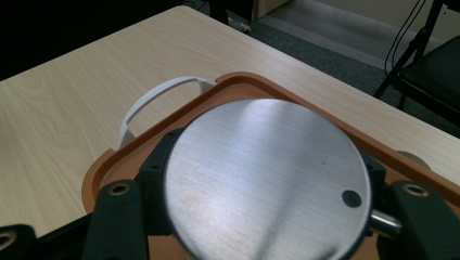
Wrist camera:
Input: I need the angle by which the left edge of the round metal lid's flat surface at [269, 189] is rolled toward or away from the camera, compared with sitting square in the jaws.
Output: 0°
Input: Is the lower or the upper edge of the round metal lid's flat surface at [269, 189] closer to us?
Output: the lower edge
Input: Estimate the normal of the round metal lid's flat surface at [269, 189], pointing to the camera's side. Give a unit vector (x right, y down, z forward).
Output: [0.01, -0.62, -0.78]
